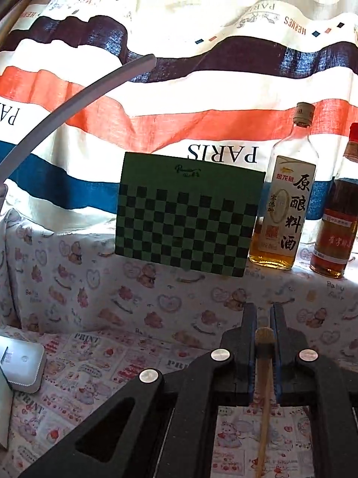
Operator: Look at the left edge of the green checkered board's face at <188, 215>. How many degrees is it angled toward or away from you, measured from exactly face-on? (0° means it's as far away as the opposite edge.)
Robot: away from me by 11°
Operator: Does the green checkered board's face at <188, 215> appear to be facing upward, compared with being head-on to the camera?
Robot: no
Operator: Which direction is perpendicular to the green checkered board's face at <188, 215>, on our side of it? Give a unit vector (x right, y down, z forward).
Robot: (-0.22, 0.27, -0.94)
